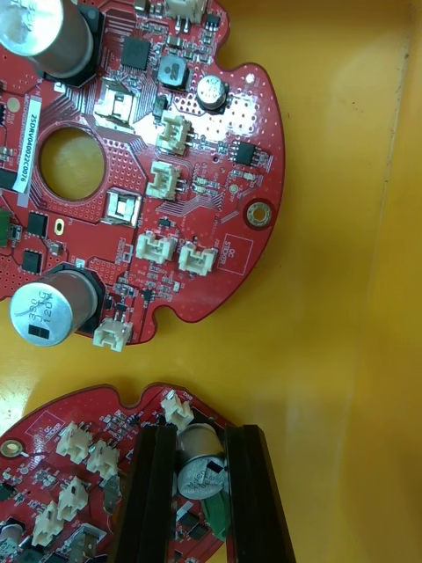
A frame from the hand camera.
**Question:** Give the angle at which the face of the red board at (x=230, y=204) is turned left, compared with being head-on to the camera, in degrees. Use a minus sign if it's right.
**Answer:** 2

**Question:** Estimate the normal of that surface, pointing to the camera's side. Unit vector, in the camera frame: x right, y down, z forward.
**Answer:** x=-0.09, y=0.24, z=-0.97

